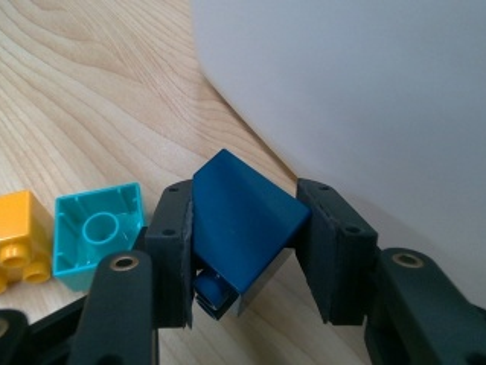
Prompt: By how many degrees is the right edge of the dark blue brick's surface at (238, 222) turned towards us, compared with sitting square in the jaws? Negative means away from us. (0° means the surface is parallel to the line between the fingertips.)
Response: 3

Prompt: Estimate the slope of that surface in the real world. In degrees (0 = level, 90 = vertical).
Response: 3 degrees

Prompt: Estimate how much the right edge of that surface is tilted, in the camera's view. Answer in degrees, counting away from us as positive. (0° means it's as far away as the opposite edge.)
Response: 1

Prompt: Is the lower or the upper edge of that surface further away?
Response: the upper edge

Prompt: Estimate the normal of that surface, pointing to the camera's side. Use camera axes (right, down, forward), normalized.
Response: (0.02, -0.60, -0.80)

